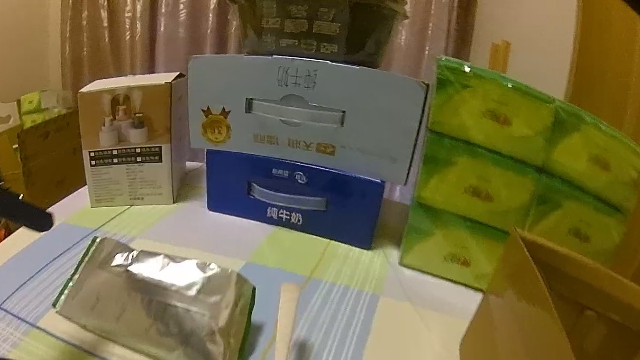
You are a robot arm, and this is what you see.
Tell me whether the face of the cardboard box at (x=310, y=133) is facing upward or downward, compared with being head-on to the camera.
down

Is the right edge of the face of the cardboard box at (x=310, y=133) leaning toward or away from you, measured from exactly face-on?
toward

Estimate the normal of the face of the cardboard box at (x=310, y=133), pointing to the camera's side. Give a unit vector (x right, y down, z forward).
x=-0.23, y=0.29, z=-0.93

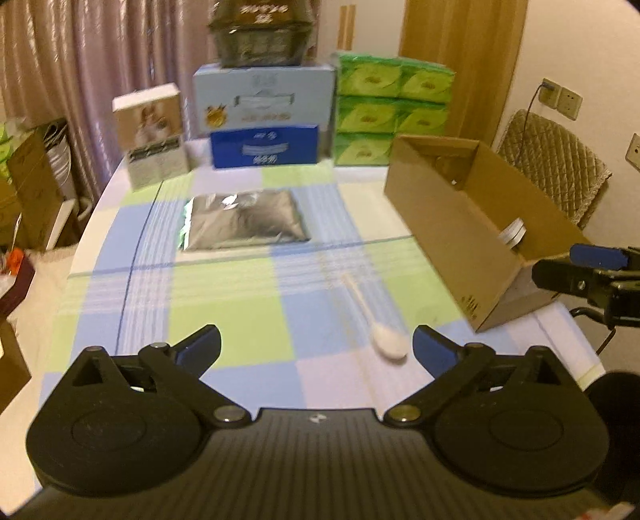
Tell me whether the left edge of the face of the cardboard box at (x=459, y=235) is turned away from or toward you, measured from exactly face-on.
away

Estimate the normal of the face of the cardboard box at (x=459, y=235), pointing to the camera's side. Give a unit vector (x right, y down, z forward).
x=-0.97, y=0.14, z=-0.21

